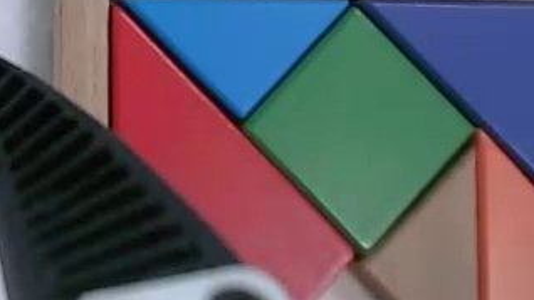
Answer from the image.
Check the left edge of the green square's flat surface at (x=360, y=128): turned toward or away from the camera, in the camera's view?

Toward the camera.

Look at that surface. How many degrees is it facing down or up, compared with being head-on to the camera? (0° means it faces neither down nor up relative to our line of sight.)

Down by 6 degrees.

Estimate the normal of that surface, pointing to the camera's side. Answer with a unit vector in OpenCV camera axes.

(0.38, 0.13, -0.91)

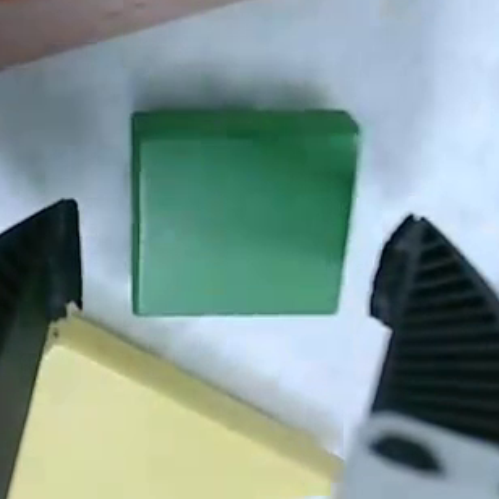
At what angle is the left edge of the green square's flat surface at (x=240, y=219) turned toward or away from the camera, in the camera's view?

Toward the camera by 11 degrees.

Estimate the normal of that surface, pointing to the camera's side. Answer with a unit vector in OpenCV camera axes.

(0.17, 0.51, -0.84)

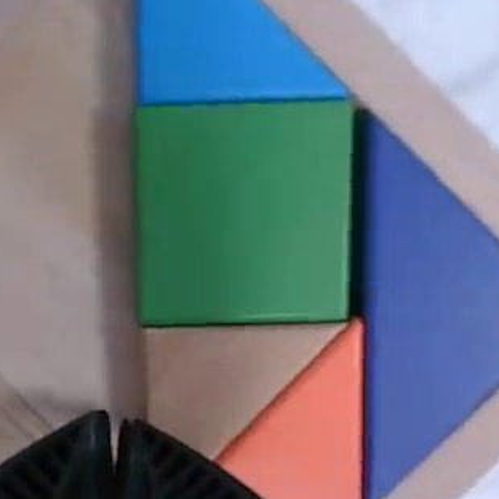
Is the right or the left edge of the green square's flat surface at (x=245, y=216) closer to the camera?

The left edge.

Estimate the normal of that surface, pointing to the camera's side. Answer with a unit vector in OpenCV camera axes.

(0.15, 0.00, -0.99)

